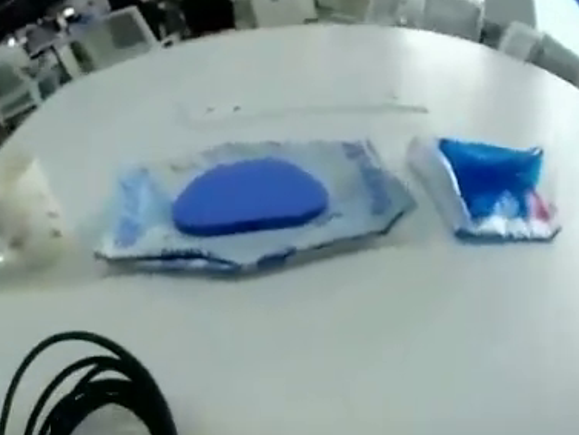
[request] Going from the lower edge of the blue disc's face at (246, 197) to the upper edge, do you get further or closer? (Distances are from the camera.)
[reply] Further.
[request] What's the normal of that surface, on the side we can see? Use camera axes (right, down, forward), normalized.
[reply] x=-0.03, y=-0.72, z=-0.69
